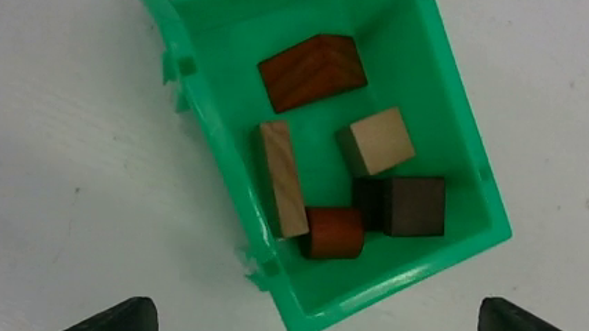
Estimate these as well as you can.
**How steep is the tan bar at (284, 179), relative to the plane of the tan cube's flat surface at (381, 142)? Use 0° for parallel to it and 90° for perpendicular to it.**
3°

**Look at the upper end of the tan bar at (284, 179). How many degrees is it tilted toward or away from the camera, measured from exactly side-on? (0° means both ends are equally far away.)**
5° away from the camera

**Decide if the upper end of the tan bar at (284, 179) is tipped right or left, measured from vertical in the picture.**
left

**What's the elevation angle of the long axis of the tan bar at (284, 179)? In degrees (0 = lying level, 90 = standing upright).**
3°

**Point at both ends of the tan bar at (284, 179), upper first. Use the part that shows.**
(272, 121) and (295, 237)

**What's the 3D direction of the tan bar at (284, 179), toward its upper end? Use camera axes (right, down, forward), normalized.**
[-0.19, -0.98, 0.11]

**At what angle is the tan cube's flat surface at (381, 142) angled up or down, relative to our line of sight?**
8° up

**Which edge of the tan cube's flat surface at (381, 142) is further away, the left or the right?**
the right edge

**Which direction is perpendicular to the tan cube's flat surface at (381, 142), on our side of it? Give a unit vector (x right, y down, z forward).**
[0.21, -0.09, -0.97]

